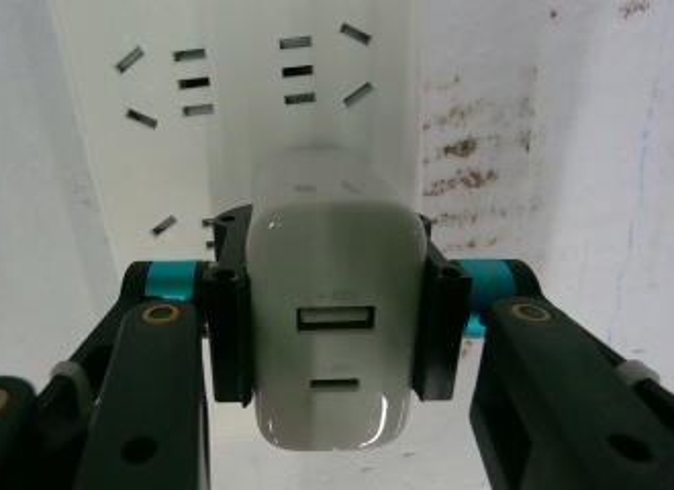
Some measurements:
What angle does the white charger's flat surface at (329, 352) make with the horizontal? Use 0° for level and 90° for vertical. 5°
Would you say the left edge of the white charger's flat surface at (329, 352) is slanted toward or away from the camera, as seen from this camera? toward
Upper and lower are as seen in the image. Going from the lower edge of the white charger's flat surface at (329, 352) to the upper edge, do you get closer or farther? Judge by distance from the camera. closer
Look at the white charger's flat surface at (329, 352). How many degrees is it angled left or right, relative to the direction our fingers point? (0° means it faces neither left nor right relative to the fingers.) 0°
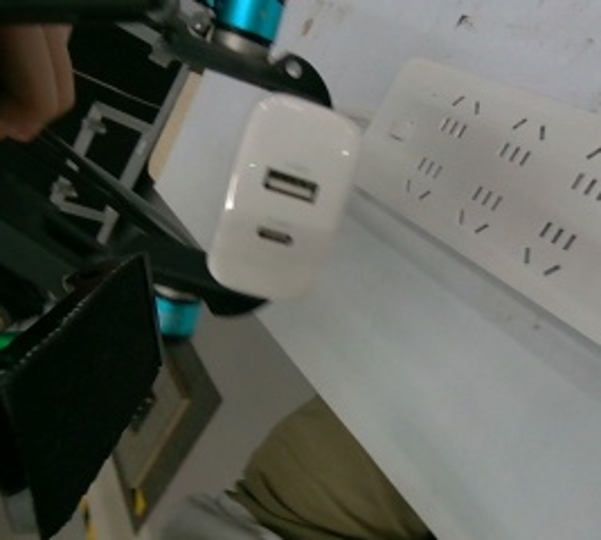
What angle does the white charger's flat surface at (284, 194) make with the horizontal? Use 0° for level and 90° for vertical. 57°
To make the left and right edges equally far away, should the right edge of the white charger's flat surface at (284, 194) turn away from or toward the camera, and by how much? turn it toward the camera by 2°
